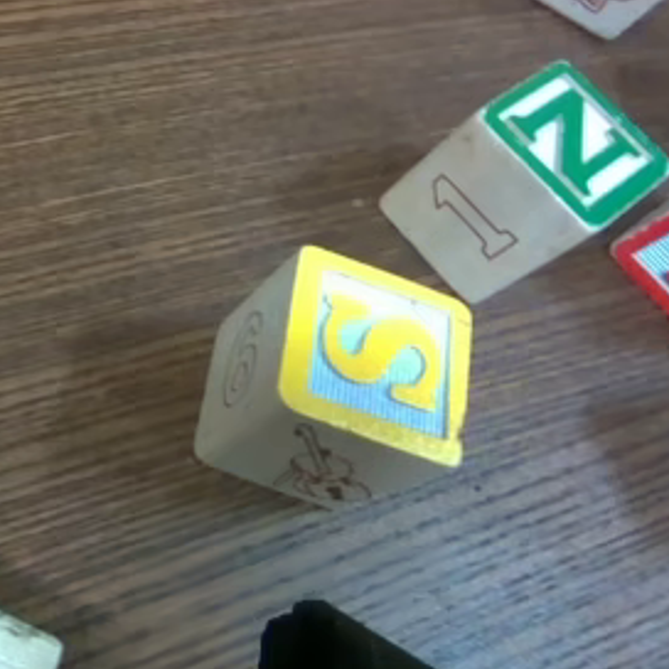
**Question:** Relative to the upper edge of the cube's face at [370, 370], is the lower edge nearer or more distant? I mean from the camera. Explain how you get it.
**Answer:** Normal (right, down, forward): [0.50, -0.43, -0.75]
Result: Nearer

